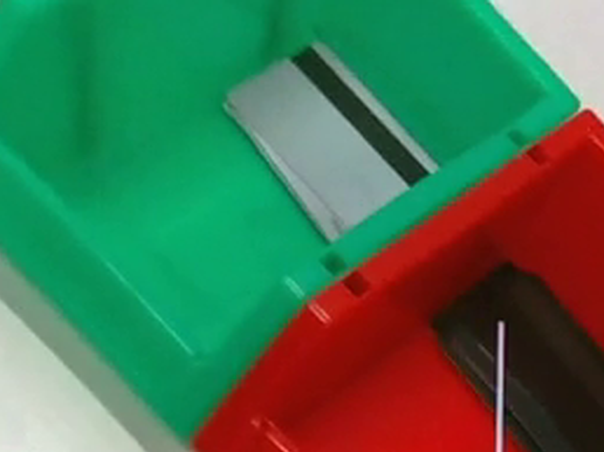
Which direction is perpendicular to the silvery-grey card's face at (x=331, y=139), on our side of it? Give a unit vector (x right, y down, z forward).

x=0.15, y=-0.52, z=-0.84

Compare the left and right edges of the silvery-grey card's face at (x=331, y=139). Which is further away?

the right edge

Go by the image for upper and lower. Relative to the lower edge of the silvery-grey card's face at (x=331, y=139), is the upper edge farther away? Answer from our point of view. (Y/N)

Y

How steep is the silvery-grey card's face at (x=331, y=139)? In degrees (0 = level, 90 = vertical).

4°

